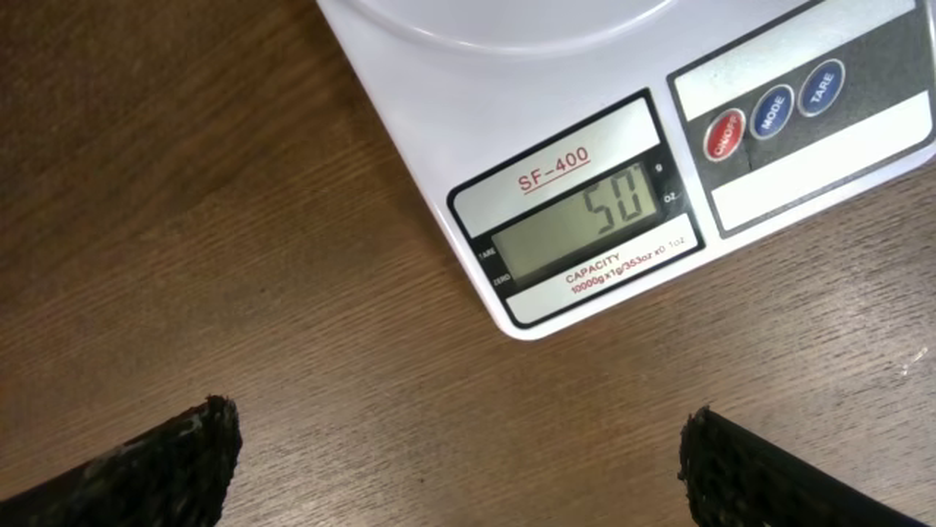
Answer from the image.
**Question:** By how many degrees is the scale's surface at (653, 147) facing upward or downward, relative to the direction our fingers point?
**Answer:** Upward by 5 degrees

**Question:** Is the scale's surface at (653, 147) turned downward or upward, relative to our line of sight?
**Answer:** Downward

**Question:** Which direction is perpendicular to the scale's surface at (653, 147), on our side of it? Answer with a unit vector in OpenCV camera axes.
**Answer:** (-0.01, 0.36, -0.93)

